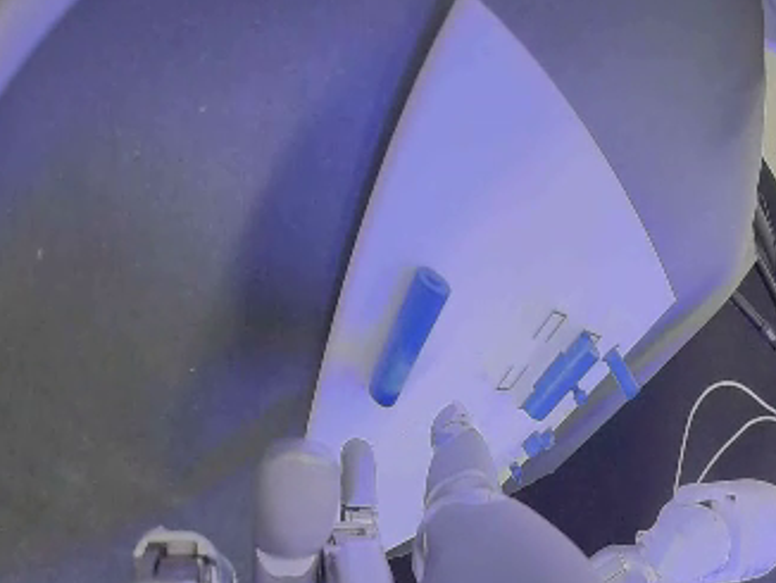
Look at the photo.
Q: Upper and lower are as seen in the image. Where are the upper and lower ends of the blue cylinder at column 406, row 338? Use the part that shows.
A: column 438, row 273 and column 377, row 402
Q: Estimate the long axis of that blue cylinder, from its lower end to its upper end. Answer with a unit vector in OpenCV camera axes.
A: (0.40, -0.81, -0.44)
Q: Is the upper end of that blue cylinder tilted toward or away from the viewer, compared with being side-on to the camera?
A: Toward the viewer
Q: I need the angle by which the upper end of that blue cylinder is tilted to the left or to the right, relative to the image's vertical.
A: 25° to the right
